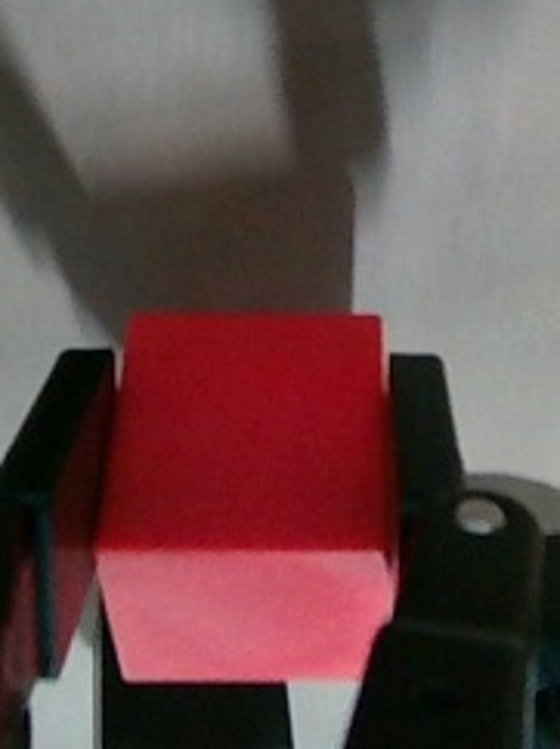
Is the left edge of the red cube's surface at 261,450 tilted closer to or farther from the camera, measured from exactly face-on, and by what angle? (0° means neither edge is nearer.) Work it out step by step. Normal (right, down, forward): [-0.08, -0.55, -0.83]
Result: 6 degrees farther from the camera
